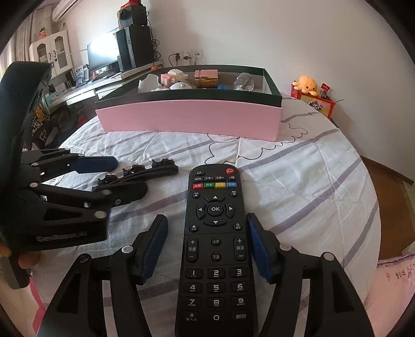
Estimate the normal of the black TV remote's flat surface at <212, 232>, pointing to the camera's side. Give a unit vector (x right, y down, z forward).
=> (-0.07, -0.75, -0.66)
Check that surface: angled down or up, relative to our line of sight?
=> up
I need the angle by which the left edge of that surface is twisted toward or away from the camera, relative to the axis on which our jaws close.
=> away by 5 degrees
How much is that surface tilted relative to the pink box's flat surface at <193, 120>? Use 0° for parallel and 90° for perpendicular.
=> 90 degrees
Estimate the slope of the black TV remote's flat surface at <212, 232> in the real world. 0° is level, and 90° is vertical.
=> 3 degrees
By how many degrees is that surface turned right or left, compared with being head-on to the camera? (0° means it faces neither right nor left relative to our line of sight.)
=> left by 3 degrees
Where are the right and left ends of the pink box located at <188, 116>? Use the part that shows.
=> <281, 124> and <96, 122>
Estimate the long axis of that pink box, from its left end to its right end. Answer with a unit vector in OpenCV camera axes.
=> (0.97, 0.12, -0.21)
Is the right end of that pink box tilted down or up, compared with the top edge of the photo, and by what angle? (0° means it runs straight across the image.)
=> down by 1 degree
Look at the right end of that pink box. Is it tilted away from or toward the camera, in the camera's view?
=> toward
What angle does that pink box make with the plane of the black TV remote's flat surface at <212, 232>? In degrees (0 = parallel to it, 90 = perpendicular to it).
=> 1 degree
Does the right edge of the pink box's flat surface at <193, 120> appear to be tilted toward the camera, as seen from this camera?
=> yes
